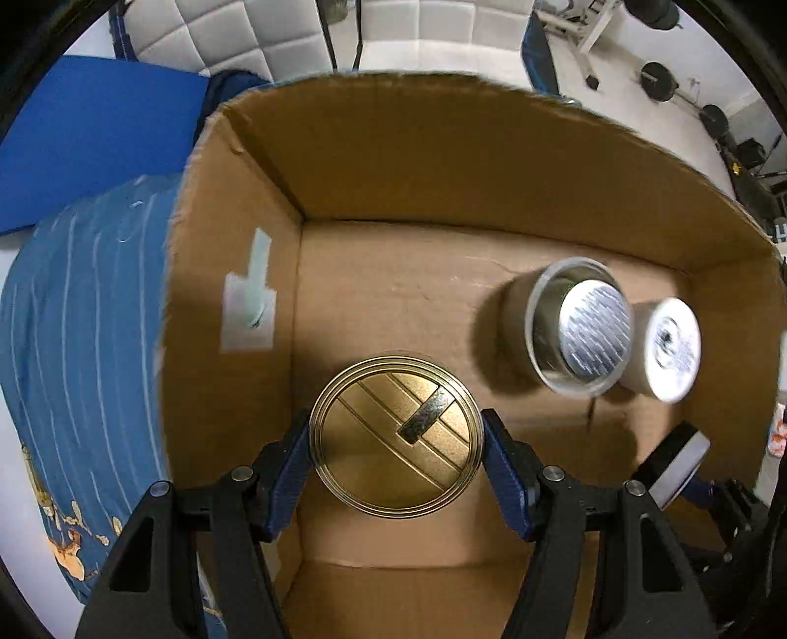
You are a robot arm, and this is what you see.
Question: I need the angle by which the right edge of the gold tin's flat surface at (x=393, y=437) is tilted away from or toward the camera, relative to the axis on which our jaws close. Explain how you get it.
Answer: Normal (right, down, forward): x=0.02, y=-0.18, z=-0.98
Line between the fingertips: x=1.00, y=0.01, z=0.01
Result: 0 degrees.

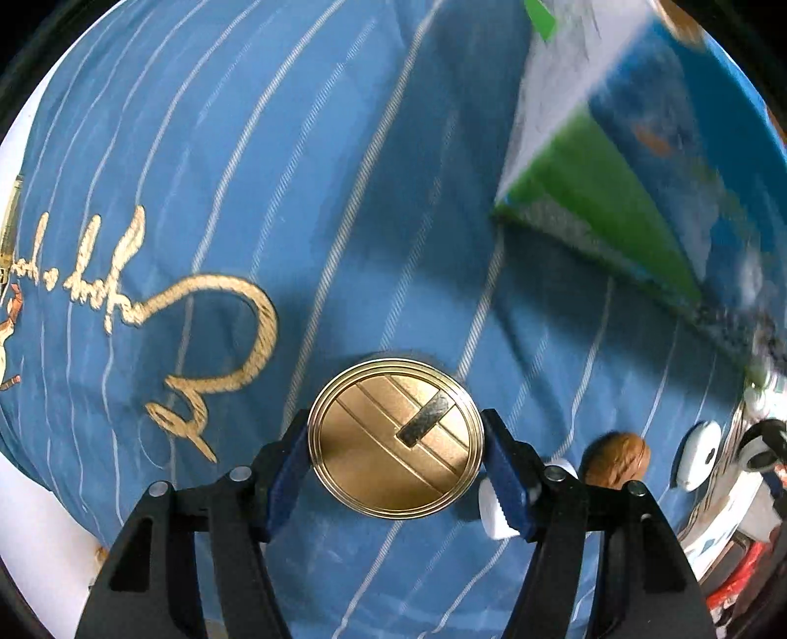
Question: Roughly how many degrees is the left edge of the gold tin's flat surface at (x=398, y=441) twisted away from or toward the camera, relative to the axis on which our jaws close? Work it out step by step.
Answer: Normal (right, down, forward): x=0.01, y=-0.01, z=-1.00
Line between the fingertips: x=1.00, y=0.01, z=0.01
Result: 0 degrees.

